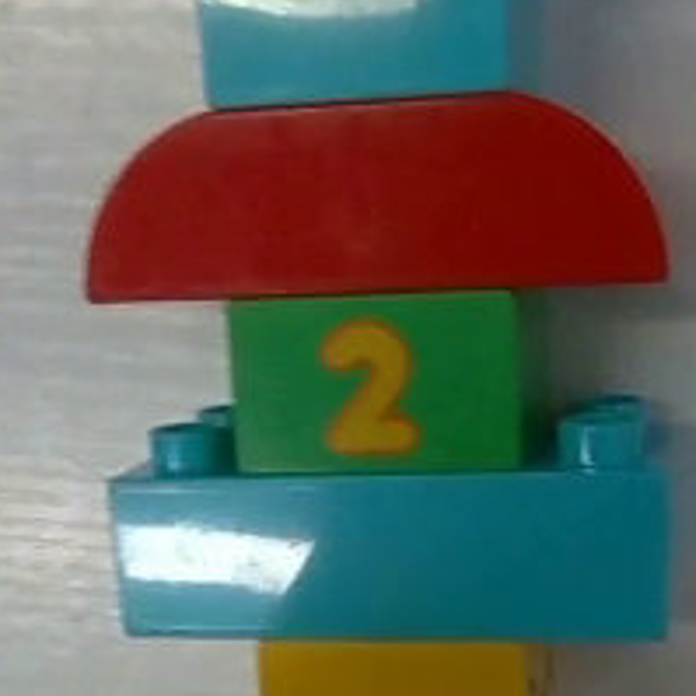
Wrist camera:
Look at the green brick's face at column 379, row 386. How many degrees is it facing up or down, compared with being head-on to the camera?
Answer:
8° down.
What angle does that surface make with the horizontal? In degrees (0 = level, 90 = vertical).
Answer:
1°.
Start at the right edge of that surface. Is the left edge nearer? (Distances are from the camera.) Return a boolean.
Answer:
False
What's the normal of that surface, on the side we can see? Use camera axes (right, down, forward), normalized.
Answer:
[-0.25, 0.11, -0.96]
